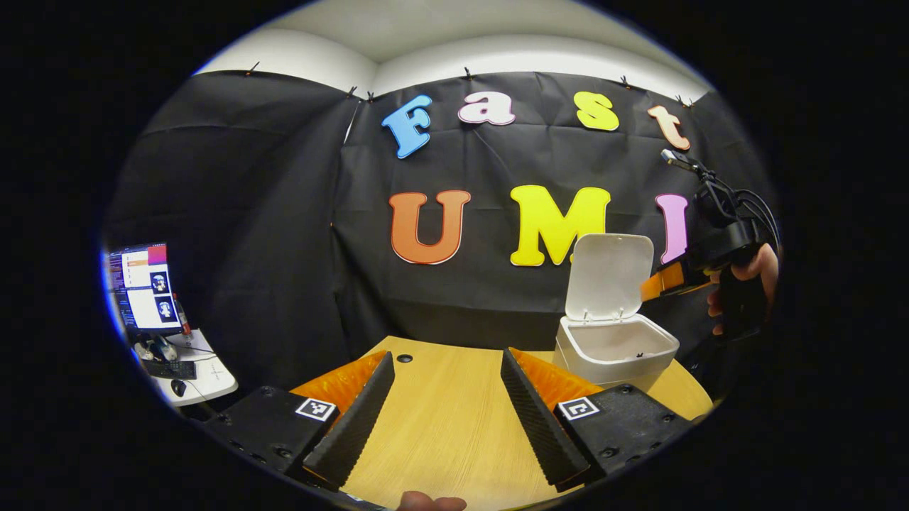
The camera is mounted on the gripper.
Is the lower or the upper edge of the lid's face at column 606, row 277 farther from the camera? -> lower
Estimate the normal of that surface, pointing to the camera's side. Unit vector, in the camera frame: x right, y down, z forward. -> (-0.28, 0.18, -0.94)
